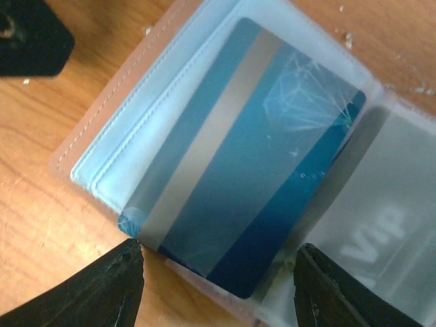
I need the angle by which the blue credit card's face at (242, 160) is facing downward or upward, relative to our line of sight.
1° up.
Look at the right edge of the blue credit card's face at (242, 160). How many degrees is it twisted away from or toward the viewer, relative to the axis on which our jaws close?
3° away.
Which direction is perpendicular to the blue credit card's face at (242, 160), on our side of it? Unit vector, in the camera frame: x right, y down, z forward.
[0.03, 0.00, -1.00]
